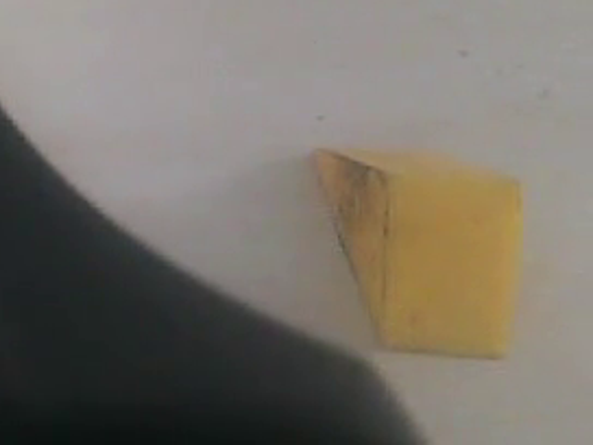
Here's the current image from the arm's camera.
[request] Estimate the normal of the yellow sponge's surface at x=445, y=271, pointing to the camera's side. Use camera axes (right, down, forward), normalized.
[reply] (0.13, 0.43, -0.89)
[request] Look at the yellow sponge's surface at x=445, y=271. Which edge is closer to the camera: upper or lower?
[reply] the upper edge
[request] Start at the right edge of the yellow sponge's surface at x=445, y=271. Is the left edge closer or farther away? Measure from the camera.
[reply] closer
